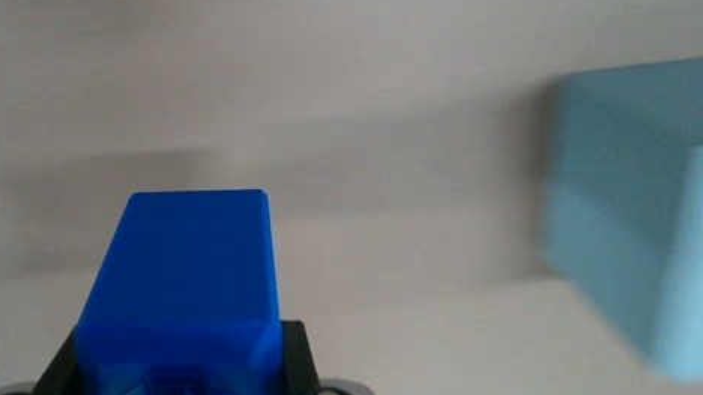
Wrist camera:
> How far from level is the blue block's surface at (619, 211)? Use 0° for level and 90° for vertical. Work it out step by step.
Normal (right, down, forward): [-0.99, 0.07, -0.14]
Up: [0.21, 0.46, -0.86]
Result: 87 degrees
